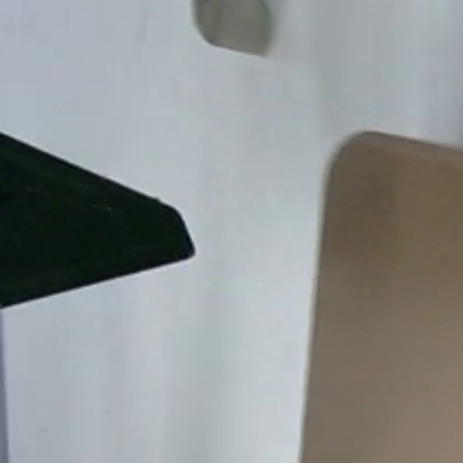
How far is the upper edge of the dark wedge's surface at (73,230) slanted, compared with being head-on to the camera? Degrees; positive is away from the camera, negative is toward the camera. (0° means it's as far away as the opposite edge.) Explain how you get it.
Normal (right, down, forward): x=0.17, y=0.01, z=-0.99
Result: -1
